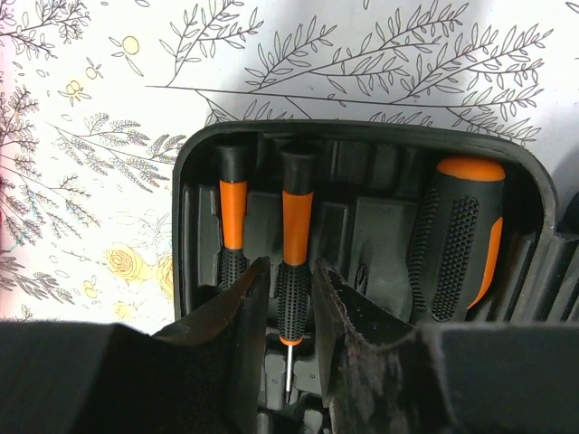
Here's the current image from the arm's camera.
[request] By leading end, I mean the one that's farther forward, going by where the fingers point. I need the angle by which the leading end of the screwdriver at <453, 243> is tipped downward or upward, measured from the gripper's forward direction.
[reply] 61° up
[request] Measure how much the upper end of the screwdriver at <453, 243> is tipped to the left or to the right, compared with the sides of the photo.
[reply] 12° right
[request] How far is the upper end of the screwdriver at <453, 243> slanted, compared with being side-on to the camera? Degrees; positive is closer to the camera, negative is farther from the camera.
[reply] 23
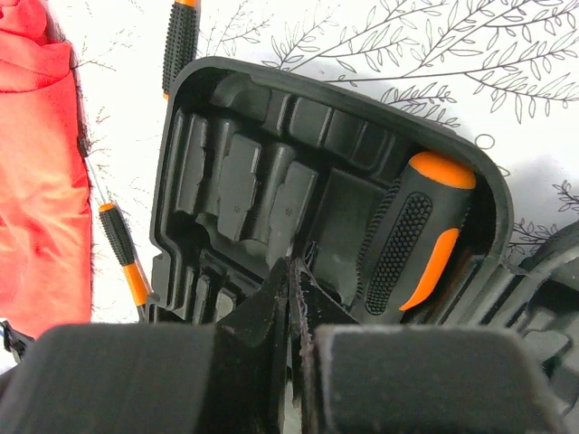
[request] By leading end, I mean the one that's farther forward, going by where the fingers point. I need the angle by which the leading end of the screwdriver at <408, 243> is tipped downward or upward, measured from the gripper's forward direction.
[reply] 67° up
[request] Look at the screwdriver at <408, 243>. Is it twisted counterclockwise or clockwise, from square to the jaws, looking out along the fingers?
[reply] CW
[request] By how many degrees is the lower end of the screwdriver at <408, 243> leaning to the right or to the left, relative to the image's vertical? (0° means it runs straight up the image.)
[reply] 23° left
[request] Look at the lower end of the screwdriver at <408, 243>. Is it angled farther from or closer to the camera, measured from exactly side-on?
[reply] farther
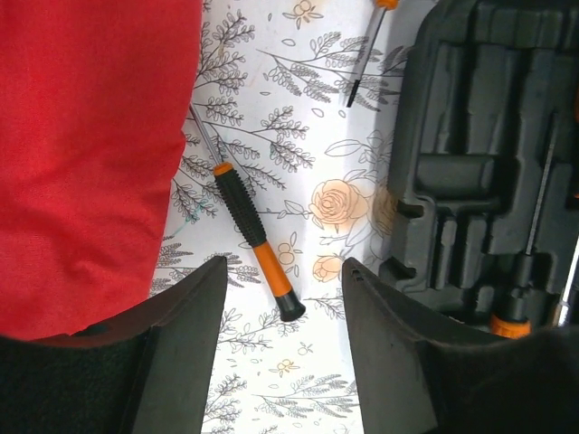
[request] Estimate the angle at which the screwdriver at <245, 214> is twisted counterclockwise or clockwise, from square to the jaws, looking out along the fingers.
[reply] 28° CCW
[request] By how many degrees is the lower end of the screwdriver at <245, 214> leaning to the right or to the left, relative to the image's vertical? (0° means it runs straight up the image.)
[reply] 26° right
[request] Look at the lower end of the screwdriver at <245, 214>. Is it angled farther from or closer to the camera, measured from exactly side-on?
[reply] farther
